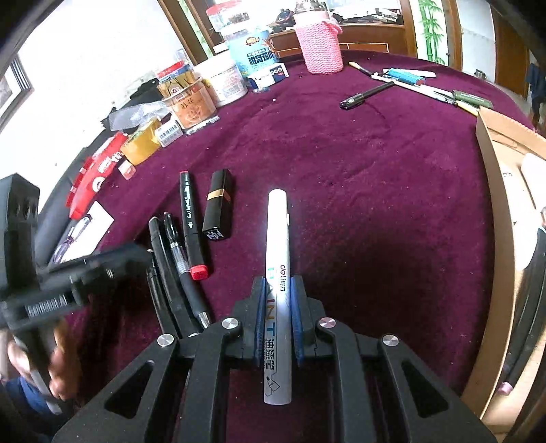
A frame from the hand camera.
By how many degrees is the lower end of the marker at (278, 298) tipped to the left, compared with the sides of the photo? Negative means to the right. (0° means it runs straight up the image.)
0

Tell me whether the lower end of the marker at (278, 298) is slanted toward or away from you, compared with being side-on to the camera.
Toward

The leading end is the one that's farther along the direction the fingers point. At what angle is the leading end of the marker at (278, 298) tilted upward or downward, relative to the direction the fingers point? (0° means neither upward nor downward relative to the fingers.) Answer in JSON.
{"direction": "up", "degrees": 38}

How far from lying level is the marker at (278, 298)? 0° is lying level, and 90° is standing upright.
4 deg

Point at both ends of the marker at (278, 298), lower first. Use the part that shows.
(277, 405) and (278, 189)

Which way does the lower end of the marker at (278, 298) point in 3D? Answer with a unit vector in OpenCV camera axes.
[-0.02, 0.77, -0.64]

